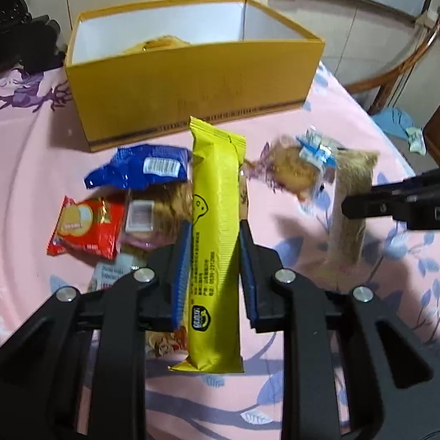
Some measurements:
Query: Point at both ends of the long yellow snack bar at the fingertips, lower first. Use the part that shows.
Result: column 211, row 373 and column 220, row 117
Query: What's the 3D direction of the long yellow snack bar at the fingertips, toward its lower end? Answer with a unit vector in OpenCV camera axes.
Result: x=-0.02, y=0.96, z=-0.26
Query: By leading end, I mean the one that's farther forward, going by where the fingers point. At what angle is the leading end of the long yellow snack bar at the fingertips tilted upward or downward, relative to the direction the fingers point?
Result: up by 47 degrees
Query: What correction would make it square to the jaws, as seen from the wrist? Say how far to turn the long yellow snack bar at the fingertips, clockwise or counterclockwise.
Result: turn it CCW by 3 degrees
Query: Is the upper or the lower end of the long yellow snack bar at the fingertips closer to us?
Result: lower
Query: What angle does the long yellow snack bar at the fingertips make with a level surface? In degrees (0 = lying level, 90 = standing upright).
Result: 13 degrees
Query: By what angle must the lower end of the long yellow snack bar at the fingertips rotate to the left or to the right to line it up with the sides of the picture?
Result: turn it right by 2 degrees
